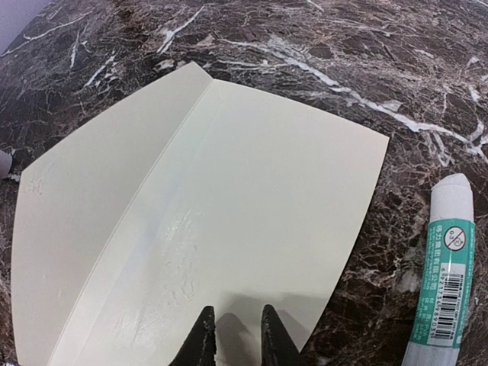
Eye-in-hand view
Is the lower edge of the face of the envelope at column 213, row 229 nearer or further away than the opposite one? nearer
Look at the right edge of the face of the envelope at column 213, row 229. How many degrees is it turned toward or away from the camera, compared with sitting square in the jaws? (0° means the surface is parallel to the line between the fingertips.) 9 degrees toward
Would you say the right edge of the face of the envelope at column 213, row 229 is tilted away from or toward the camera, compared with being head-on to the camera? toward
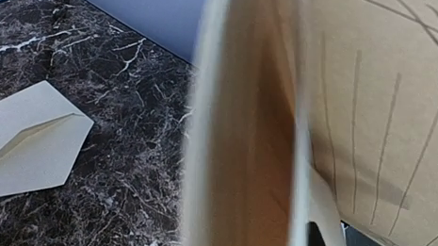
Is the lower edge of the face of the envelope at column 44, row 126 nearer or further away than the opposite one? nearer
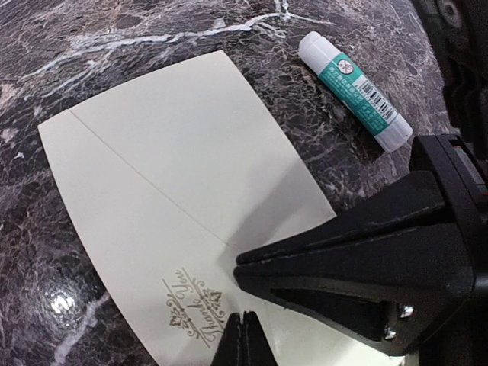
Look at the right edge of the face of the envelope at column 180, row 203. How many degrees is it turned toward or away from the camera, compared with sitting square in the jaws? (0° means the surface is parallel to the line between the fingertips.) 15 degrees away
